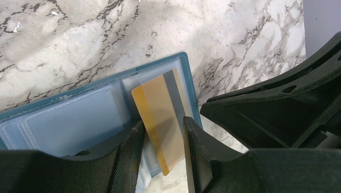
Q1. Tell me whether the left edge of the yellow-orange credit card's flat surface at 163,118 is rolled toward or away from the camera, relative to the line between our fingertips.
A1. toward the camera

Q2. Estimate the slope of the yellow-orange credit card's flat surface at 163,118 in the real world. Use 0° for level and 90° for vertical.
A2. 8 degrees

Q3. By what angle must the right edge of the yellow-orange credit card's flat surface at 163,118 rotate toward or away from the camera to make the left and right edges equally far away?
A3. turn it toward the camera by 43 degrees

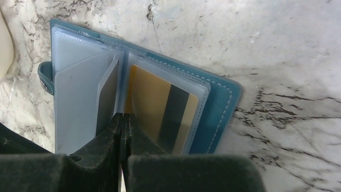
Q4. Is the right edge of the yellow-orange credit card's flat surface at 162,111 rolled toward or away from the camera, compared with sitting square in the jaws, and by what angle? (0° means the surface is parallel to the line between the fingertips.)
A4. toward the camera by 43 degrees

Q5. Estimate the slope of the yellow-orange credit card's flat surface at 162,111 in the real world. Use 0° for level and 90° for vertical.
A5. 2 degrees

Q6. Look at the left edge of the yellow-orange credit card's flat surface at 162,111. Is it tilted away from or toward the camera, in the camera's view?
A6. away from the camera

